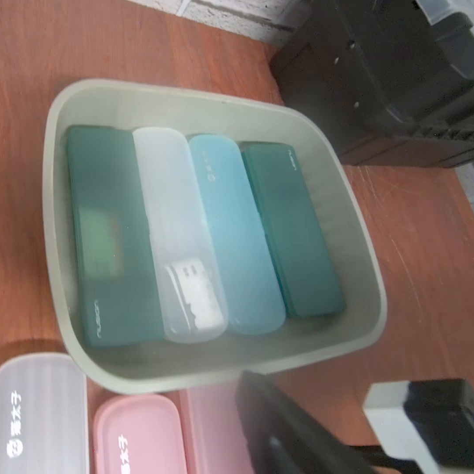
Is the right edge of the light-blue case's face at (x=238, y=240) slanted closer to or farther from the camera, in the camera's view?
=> Farther
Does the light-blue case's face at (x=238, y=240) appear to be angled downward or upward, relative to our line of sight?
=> Up
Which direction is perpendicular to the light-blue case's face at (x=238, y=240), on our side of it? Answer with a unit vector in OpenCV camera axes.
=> x=0.61, y=-0.27, z=-0.74
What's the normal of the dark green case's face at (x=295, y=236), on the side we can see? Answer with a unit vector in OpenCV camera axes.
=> x=0.57, y=-0.27, z=-0.78
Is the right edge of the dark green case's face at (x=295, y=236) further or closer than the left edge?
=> Further
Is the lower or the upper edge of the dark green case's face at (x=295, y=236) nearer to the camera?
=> Lower
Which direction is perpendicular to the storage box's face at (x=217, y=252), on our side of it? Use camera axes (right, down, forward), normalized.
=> x=0.57, y=-0.28, z=-0.77
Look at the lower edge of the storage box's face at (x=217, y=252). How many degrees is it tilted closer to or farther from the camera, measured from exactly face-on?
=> 16 degrees closer
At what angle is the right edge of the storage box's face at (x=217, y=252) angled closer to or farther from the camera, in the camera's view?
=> 33 degrees farther
